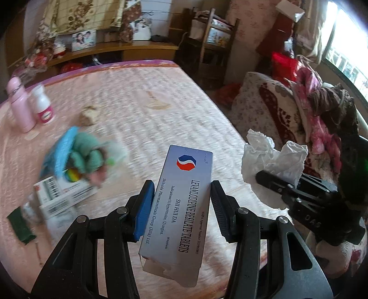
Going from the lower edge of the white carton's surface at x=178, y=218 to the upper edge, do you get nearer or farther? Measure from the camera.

farther

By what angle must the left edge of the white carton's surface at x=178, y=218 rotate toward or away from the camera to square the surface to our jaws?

turn it 3° away from the camera

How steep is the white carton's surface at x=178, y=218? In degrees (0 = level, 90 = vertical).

10°

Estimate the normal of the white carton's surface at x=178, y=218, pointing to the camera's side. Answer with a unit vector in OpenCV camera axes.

x=0.09, y=-0.69, z=-0.71

